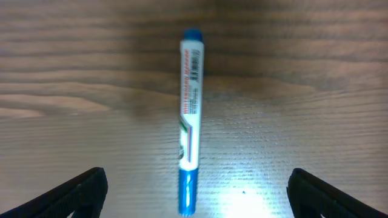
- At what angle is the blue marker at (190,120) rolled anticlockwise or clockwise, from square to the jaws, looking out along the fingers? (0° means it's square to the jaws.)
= clockwise by 2 deg
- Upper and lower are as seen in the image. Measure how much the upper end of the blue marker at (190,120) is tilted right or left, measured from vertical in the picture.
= right by 2 deg
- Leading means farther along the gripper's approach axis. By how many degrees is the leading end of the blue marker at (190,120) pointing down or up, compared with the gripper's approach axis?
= up by 73 deg
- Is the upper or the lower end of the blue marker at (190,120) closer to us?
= the upper end
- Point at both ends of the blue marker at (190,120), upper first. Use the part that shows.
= (194,29) and (186,216)
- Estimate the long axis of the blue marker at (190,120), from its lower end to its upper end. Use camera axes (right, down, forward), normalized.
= x=0.04, y=-0.99, z=-0.15
